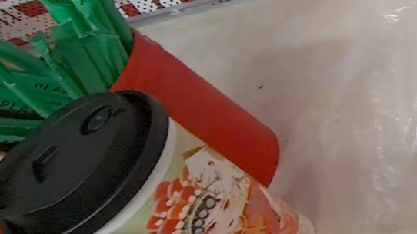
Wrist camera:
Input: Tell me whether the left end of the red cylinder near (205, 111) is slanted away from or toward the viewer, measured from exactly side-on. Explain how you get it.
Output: Ends: left (118, 46); right (281, 169)
Axis, right to left (right, down, forward): x=-0.64, y=-0.55, z=-0.54
Result: toward
